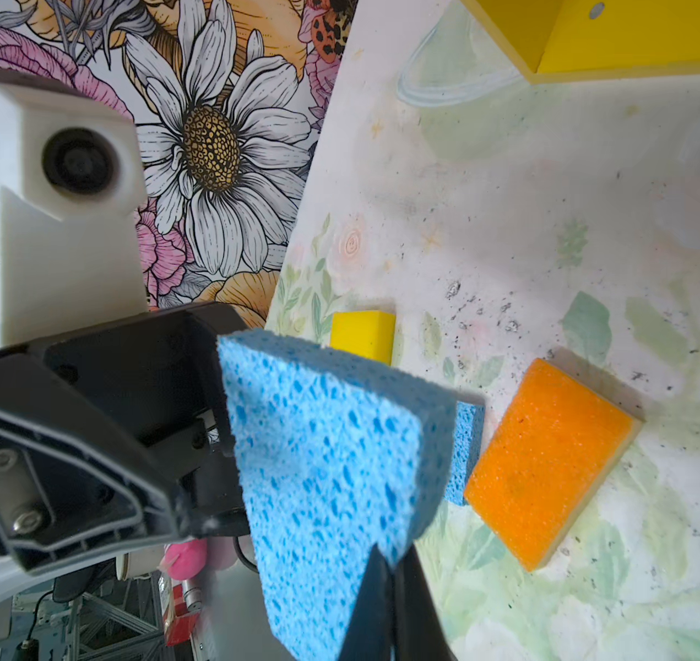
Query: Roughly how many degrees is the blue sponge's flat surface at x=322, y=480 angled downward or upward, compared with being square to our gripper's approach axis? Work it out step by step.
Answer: Normal (right, down, forward): x=-0.61, y=0.21, z=-0.76
Fingers: x=0.09, y=-0.41, z=0.91
Result: Up by 10 degrees
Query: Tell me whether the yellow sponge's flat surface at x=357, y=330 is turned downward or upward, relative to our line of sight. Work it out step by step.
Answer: Normal (right, down, forward): x=-0.79, y=-0.15, z=-0.59
Result: Up
